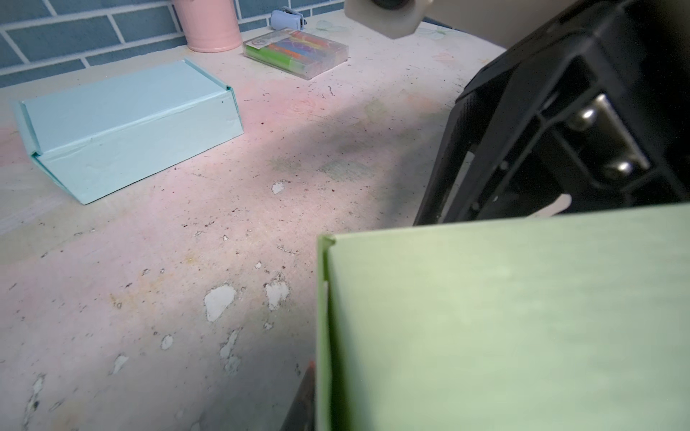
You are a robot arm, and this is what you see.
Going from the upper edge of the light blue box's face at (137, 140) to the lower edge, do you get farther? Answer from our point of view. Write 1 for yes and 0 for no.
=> 1
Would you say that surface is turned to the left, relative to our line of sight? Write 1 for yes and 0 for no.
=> 0
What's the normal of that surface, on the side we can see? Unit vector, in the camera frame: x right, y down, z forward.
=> x=0.72, y=0.46, z=-0.52
